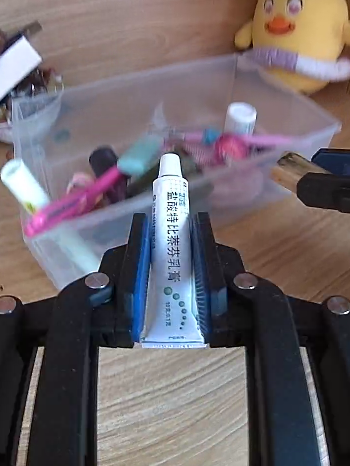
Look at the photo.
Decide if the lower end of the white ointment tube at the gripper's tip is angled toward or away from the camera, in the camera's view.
toward

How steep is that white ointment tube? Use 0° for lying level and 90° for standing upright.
15 degrees

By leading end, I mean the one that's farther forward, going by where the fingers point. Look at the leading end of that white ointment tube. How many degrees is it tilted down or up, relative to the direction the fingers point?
up by 39 degrees

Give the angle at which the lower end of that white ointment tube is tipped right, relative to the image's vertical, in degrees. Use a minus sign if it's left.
2

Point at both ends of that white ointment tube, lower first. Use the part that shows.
(174, 348) and (169, 153)

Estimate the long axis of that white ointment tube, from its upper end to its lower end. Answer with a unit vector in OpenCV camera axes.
(0.03, 0.94, -0.33)

